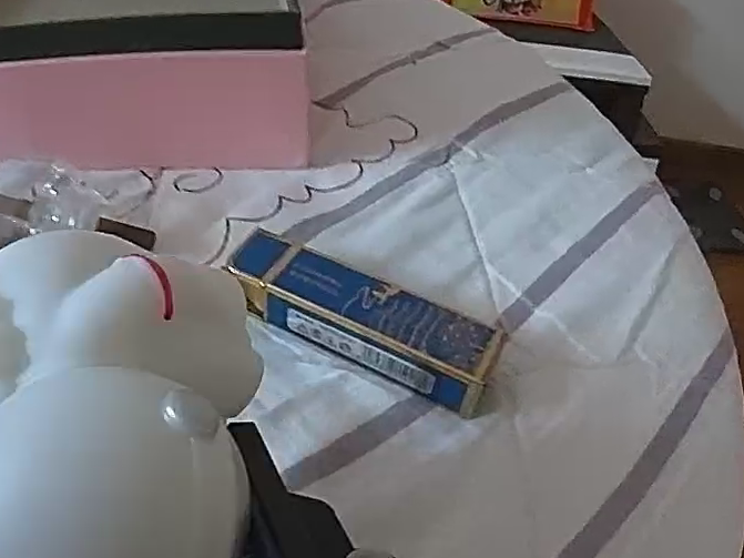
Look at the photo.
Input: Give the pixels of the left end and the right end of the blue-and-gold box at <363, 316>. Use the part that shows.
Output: <232, 256> and <491, 378>
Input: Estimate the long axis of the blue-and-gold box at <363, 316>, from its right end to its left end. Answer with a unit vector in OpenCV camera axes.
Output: [-0.88, -0.38, 0.28]
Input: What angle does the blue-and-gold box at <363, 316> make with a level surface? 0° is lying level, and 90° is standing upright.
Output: 1°
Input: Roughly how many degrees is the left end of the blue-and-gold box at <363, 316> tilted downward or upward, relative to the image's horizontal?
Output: 25° upward
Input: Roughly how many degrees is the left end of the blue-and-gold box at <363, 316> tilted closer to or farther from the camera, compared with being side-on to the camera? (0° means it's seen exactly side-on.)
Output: 16° farther from the camera
